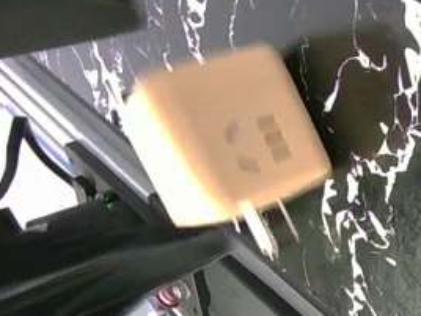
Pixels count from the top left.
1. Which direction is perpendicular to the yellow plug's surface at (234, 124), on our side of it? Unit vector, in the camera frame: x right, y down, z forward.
[0.27, -0.17, -0.95]
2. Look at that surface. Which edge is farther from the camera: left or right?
Right
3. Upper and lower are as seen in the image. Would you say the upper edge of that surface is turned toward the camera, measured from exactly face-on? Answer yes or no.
No
